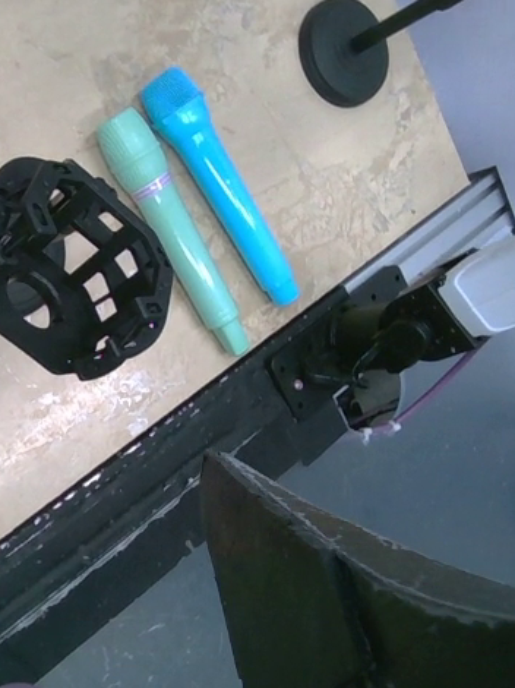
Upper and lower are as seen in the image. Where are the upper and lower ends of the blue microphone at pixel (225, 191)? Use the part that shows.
(155, 77) and (292, 302)
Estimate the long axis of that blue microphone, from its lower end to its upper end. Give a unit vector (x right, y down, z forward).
(-0.47, -0.77, -0.43)
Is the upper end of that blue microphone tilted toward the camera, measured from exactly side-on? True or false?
True
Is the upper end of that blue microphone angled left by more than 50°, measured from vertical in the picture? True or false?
False
